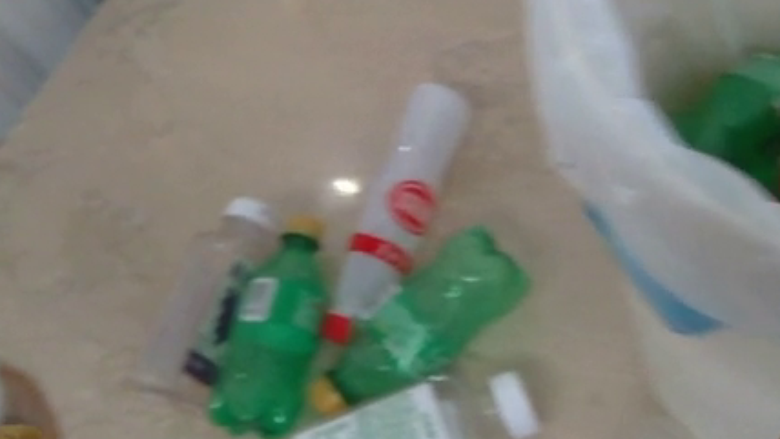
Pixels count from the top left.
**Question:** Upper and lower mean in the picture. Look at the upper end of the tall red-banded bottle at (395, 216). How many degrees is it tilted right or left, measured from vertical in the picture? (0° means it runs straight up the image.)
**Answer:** 23 degrees right

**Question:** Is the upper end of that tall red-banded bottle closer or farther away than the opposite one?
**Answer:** Farther away

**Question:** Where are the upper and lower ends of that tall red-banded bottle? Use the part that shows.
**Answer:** (451, 88) and (339, 346)

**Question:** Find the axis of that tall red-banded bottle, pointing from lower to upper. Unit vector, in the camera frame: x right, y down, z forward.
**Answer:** (0.39, -0.89, 0.24)

